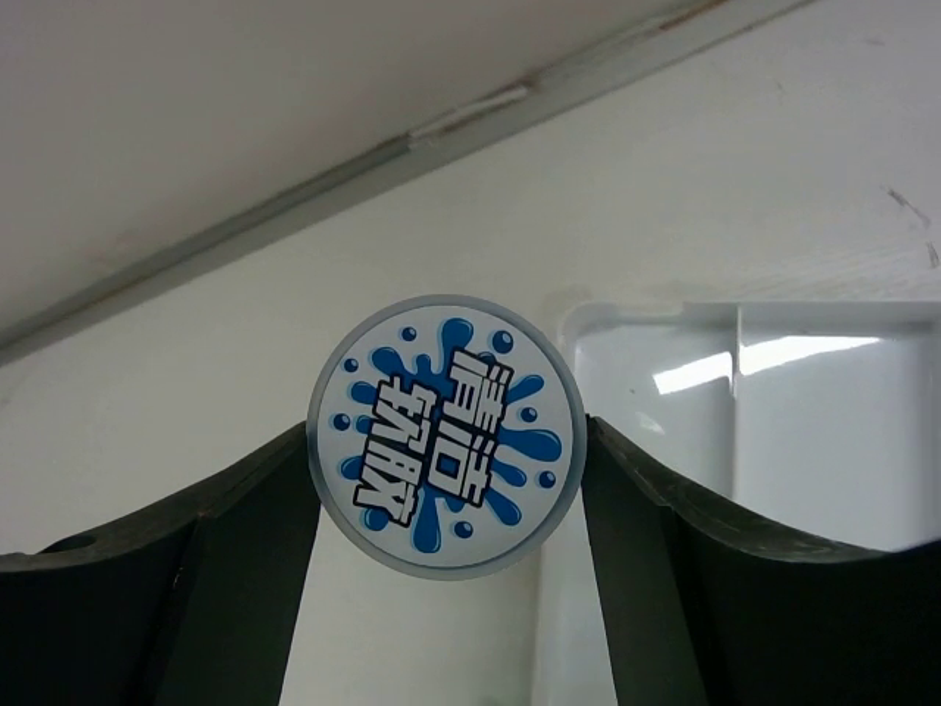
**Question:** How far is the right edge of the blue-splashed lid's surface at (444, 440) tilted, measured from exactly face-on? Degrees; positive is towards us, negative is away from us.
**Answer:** 8

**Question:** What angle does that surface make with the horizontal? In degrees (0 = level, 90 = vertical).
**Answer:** 20°

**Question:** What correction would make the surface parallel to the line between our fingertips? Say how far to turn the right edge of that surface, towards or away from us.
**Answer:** Turn it 5° away from us

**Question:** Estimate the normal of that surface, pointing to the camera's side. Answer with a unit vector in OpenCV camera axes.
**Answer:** [-0.10, -0.03, -1.00]

